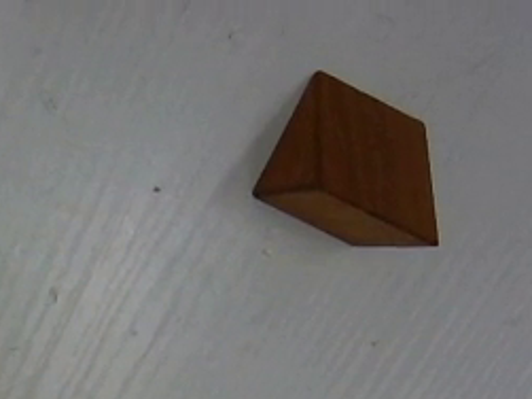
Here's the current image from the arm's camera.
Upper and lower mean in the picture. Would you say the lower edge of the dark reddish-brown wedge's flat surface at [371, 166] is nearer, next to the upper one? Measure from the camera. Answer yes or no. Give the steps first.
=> Normal (right, down, forward): x=0.52, y=-0.54, z=-0.66
Result: yes
